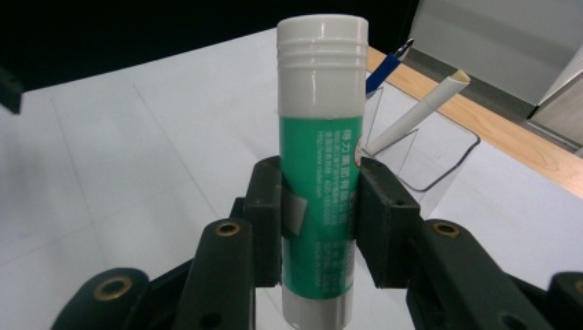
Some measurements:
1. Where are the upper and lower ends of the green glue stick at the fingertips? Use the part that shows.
(322, 15) and (317, 329)
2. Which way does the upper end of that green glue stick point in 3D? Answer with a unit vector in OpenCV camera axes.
[0.00, -0.98, -0.20]
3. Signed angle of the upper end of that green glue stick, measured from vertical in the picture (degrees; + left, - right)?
-1
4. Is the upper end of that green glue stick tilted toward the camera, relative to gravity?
no
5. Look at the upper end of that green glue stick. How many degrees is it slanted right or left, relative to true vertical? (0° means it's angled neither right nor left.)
11° left
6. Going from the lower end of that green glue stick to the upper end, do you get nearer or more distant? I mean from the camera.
nearer
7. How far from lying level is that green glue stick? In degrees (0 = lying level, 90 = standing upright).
54°
